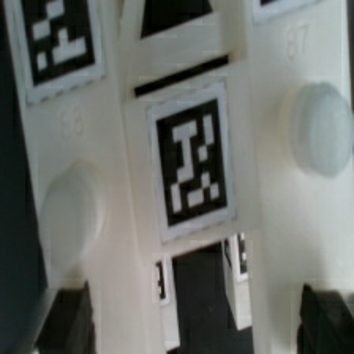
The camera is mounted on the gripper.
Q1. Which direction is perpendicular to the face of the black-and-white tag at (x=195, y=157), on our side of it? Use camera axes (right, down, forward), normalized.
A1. (0.00, 0.23, -0.97)

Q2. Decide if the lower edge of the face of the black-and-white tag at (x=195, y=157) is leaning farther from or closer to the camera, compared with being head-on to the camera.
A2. farther

